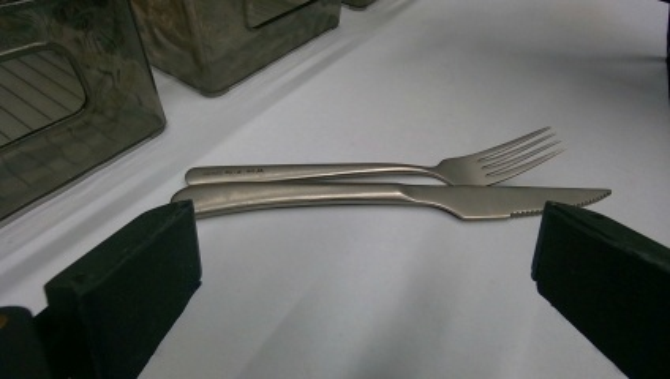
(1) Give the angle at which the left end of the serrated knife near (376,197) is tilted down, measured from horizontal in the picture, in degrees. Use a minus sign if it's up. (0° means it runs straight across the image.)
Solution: -1
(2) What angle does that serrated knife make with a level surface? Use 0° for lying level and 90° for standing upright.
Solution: 0°
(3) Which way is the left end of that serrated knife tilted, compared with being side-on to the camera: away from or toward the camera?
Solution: toward
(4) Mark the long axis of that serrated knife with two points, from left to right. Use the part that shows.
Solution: (173,194) and (610,201)
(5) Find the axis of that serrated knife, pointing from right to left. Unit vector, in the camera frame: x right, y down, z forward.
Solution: [-0.99, -0.02, -0.10]
